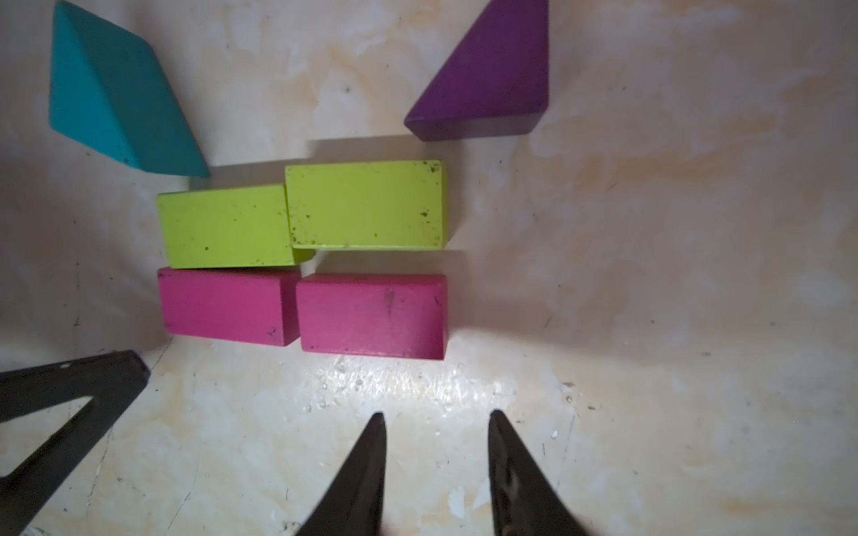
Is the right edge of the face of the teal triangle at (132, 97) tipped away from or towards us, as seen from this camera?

away

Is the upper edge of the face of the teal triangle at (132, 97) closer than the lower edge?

nope

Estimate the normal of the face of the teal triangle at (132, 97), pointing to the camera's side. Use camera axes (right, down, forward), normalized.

x=0.90, y=-0.31, z=-0.29

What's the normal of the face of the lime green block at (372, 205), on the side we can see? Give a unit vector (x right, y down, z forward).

x=-0.18, y=0.20, z=-0.96

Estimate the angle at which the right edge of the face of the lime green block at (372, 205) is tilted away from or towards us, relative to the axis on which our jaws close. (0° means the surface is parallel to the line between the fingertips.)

towards by 10°

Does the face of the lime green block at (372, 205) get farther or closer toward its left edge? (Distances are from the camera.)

farther

